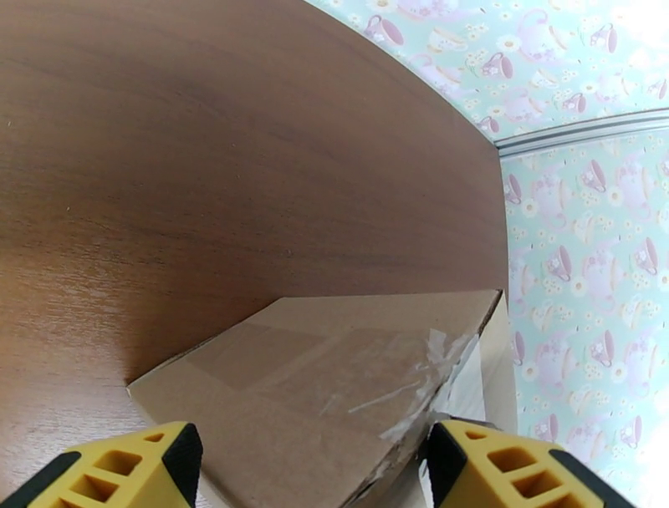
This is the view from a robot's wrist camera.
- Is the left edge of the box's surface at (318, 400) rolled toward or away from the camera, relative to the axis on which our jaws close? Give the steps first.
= Normal (right, down, forward): [-0.33, -0.93, -0.19]
Line between the fingertips: [1.00, 0.00, 0.06]
Result: away from the camera
